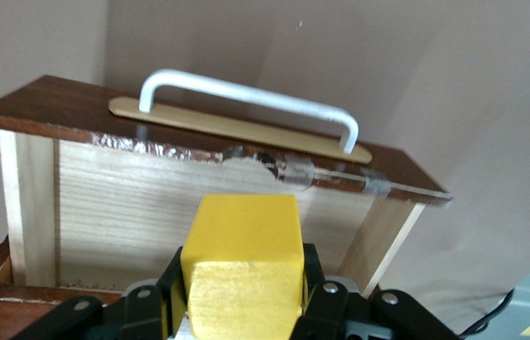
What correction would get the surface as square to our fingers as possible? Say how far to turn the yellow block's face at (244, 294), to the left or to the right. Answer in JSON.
{"turn": "right", "degrees": 2}

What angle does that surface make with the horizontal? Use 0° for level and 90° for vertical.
14°.

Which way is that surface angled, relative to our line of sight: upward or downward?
Down.

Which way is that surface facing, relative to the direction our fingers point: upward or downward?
Down.

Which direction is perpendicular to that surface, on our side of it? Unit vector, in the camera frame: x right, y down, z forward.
(-0.03, 0.41, -0.91)

